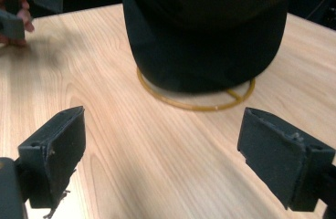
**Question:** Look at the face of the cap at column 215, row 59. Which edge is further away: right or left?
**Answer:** The right edge

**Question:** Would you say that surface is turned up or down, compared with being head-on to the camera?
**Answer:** Down

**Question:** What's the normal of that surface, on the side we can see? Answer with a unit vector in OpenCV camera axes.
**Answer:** x=0.31, y=0.43, z=-0.85

